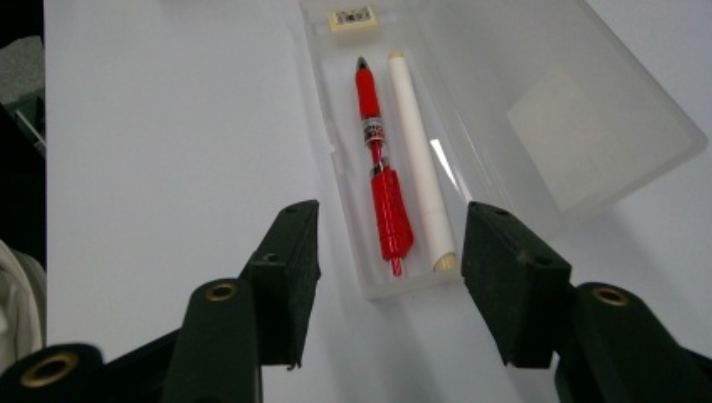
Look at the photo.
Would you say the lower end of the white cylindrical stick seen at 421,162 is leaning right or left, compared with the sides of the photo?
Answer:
right
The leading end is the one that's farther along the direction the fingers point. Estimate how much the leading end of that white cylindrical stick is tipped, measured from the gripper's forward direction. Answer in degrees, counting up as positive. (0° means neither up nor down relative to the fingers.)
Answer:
43
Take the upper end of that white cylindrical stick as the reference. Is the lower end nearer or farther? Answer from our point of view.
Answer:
nearer
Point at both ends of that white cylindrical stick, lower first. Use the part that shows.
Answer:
447,269 and 394,51
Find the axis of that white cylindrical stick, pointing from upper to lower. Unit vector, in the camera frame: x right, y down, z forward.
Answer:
(0.11, 0.87, -0.49)
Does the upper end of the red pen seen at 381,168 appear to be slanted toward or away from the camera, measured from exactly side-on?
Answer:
away from the camera
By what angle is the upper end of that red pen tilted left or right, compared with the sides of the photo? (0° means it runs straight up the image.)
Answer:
12° left
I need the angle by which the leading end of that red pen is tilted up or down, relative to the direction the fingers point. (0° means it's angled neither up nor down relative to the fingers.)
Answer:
43° up
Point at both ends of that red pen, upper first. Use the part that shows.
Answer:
358,58 and 403,275
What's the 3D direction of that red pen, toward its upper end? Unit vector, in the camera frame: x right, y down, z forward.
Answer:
(-0.14, -0.87, 0.48)
